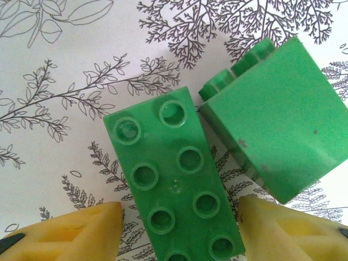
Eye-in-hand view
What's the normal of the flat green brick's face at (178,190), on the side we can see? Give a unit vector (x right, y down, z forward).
(-0.03, 0.08, -1.00)
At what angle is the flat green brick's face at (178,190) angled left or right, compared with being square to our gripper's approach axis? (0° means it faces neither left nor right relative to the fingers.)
Left by 1 deg.
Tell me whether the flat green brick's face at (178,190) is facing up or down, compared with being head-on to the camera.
Down.
